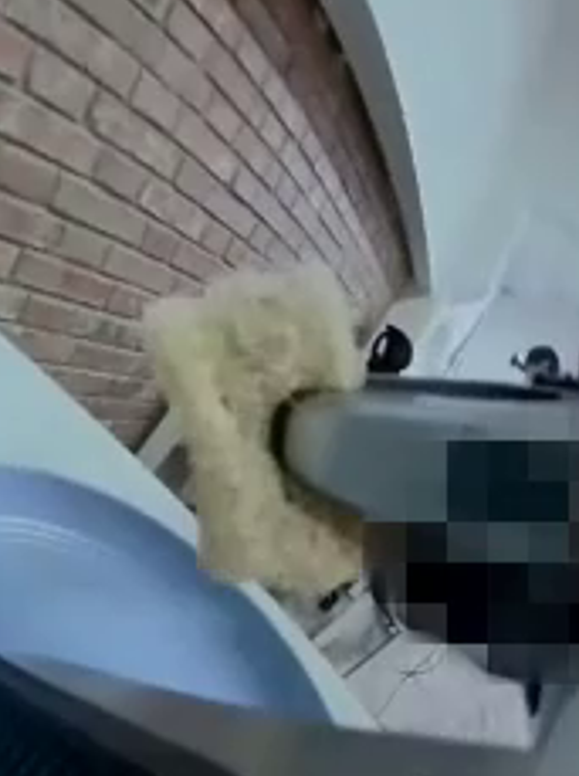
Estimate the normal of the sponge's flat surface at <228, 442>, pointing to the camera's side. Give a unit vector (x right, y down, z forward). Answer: (0.35, 0.09, -0.93)
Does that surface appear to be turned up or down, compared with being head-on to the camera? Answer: Down
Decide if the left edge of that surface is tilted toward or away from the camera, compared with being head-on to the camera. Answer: Toward
